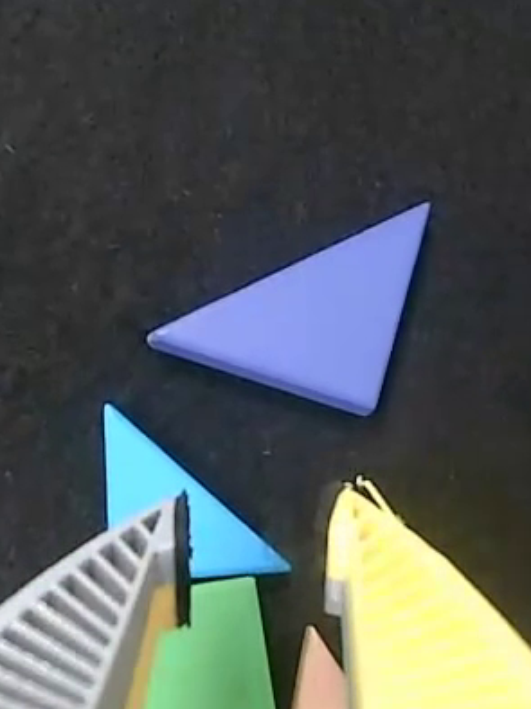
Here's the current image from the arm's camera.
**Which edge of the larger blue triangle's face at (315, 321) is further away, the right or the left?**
Right

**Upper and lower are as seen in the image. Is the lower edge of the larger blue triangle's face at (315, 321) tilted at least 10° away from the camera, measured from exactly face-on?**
No

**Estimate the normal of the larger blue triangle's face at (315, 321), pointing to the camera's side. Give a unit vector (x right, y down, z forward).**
[0.11, -0.27, -0.96]

